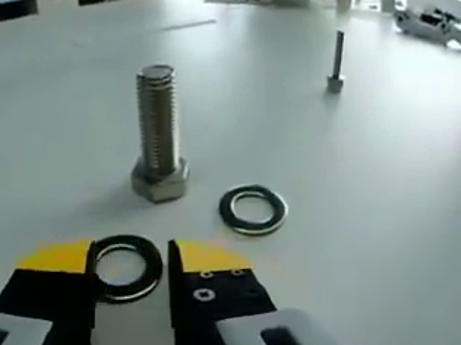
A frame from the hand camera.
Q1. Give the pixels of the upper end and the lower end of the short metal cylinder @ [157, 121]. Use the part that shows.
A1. [152, 65] and [162, 176]

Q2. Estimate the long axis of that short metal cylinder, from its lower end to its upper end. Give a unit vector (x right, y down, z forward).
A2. [0.05, -0.80, -0.60]

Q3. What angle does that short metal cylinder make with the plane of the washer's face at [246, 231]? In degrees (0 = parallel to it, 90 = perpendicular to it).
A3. 87°.

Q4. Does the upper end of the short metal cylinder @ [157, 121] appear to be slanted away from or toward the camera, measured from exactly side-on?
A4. Toward.

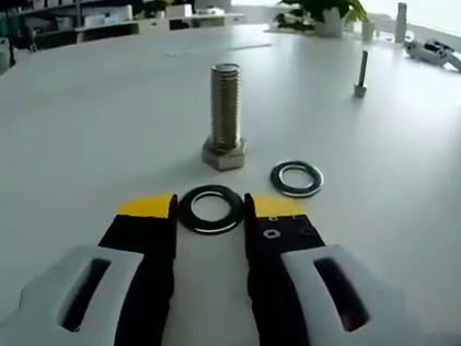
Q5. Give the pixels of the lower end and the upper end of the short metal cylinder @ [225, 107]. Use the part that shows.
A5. [225, 151] and [224, 64]

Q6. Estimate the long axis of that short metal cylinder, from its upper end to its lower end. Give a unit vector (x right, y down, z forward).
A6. [-0.01, 0.77, 0.63]

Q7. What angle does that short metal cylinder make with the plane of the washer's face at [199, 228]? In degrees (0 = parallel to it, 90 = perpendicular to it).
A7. 84°.

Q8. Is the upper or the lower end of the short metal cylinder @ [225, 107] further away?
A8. Lower.

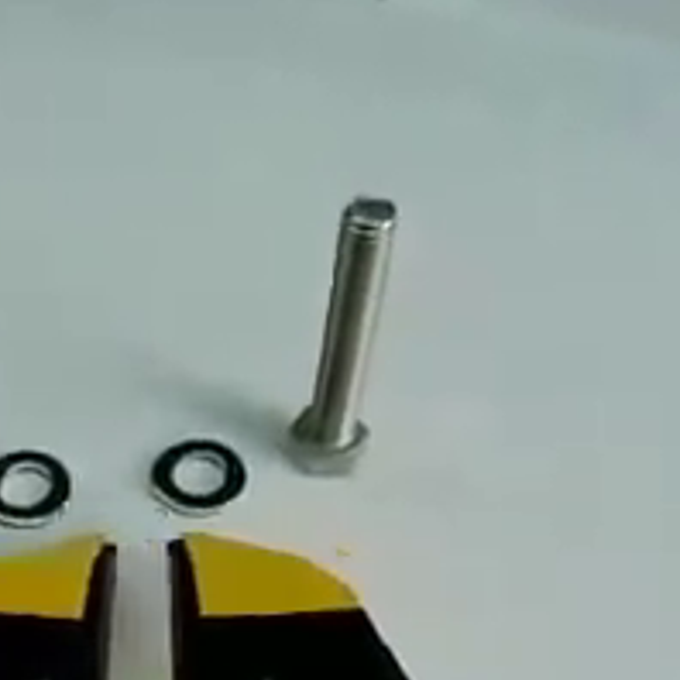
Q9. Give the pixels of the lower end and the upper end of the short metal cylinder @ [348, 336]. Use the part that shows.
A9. [318, 473] and [372, 198]

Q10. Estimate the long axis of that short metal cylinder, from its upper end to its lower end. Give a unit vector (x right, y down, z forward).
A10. [-0.13, 0.74, 0.66]

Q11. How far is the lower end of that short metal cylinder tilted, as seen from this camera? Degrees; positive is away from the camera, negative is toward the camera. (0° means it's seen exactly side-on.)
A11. 42

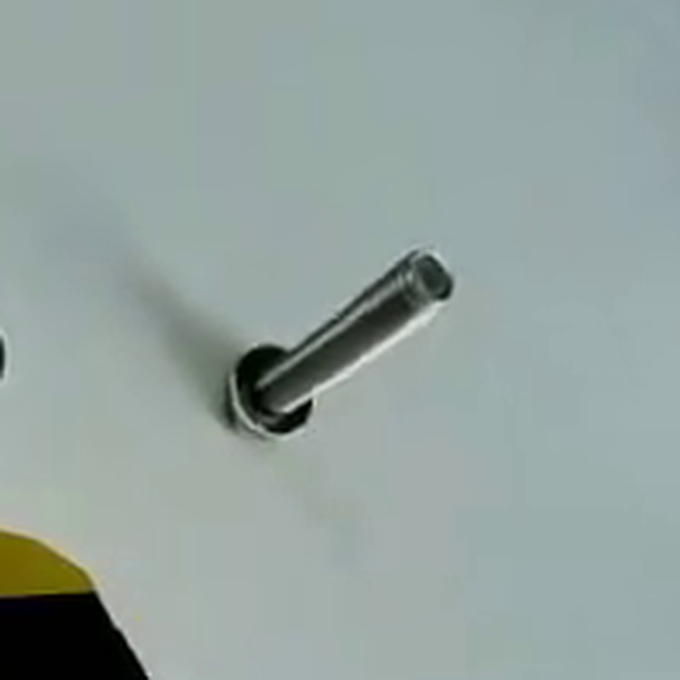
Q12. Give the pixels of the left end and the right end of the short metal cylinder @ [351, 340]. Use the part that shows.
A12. [252, 408] and [445, 265]

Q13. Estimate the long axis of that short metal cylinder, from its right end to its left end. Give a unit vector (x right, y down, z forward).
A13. [-0.53, 0.36, 0.77]

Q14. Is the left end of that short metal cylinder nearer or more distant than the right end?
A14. More distant.

